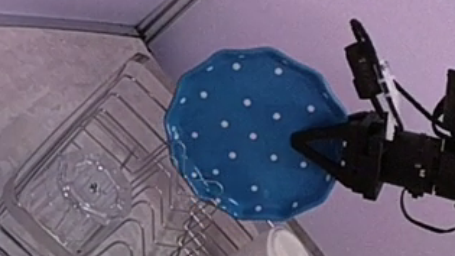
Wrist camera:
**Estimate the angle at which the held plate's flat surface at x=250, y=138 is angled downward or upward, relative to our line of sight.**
Down by 5°.

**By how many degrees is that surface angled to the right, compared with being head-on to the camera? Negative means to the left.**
-4

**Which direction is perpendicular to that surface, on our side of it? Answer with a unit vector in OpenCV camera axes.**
x=-0.12, y=0.07, z=-0.99

